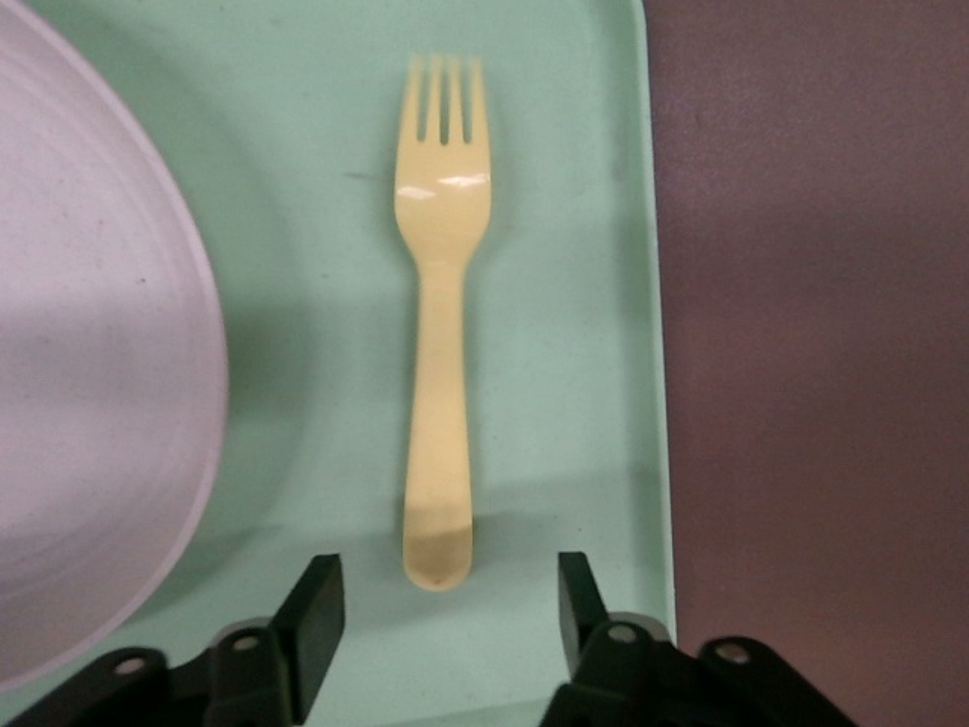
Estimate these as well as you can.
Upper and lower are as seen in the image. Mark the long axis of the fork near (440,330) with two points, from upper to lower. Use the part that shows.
(445,57) and (437,590)
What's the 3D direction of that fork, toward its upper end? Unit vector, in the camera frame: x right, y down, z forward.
(0.03, -0.98, -0.20)
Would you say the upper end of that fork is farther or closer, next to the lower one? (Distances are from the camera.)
Closer
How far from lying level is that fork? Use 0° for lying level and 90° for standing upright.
1 degree
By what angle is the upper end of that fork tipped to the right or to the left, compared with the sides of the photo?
1 degree right
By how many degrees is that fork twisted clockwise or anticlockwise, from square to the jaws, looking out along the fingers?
2 degrees clockwise
